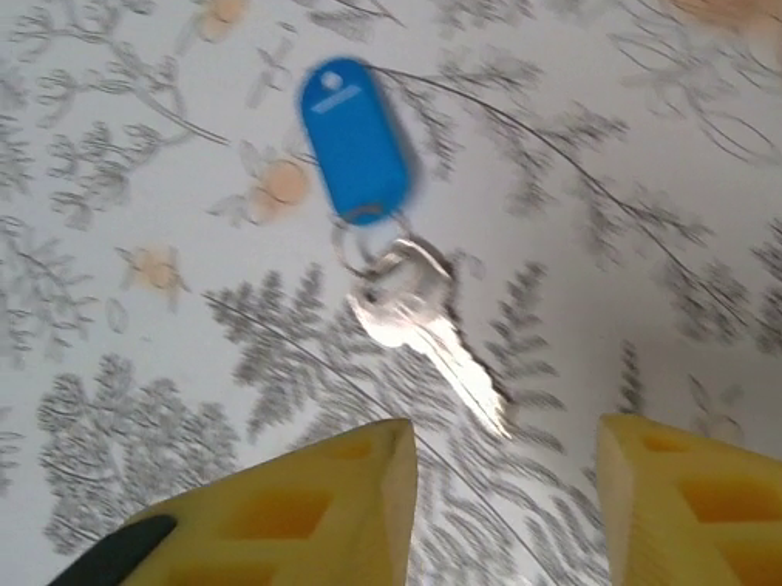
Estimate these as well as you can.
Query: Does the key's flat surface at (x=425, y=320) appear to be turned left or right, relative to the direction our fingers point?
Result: left
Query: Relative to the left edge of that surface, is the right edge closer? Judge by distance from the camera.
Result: yep
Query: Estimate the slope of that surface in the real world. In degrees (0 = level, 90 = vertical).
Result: 0°
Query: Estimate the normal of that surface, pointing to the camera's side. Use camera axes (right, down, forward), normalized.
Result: [-0.35, -0.03, -0.94]
